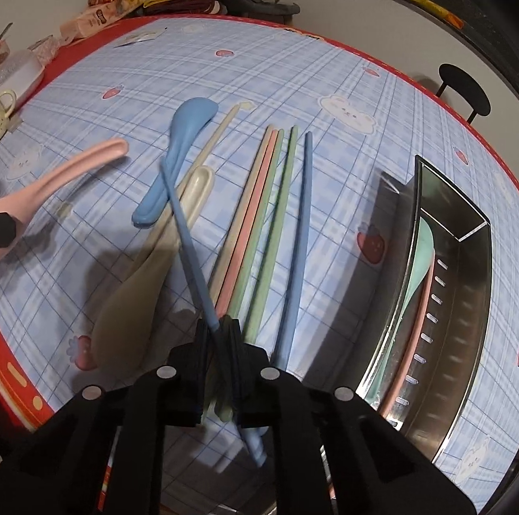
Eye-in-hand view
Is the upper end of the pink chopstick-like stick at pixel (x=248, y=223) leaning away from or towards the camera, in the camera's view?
away from the camera
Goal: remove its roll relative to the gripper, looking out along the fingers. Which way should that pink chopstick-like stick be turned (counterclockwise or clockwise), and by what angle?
turn it 21 degrees counterclockwise
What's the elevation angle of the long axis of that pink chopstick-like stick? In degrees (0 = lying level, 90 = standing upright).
0 degrees
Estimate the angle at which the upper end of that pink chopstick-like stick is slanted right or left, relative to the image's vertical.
17 degrees right
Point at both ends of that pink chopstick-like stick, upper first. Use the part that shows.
(x=275, y=129) and (x=218, y=317)
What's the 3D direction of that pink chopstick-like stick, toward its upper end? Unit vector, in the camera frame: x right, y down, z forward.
(0.26, -0.90, 0.35)
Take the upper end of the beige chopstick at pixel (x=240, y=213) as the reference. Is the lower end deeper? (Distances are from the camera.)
nope
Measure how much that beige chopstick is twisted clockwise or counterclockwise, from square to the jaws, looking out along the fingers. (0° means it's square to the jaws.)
22 degrees clockwise
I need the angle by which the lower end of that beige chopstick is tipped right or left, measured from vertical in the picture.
19 degrees left
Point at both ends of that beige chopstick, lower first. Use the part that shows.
(x=208, y=302) and (x=270, y=125)
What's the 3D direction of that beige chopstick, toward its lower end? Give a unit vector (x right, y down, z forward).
(-0.27, 0.90, -0.34)
